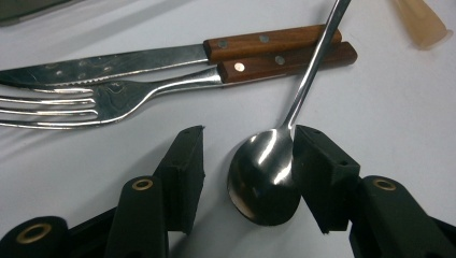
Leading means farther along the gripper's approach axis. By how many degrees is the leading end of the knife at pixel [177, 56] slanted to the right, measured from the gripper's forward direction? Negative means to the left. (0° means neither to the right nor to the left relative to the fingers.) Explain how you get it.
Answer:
Ends: right [323, 33]; left [1, 84]
Axis, left to right (right, down, forward): (0.93, -0.24, 0.27)
Fingers: (0.00, -0.32, 0.95)
Result: 70
